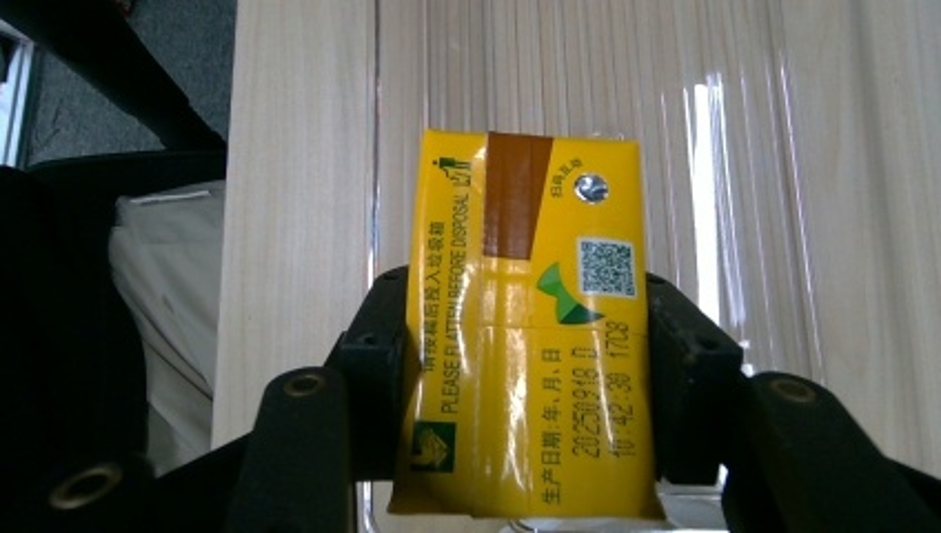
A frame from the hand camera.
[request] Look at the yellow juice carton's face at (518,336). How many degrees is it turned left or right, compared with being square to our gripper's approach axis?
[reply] left by 3 deg
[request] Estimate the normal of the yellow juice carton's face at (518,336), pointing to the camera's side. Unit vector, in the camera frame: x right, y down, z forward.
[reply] (-0.03, -0.23, -0.97)
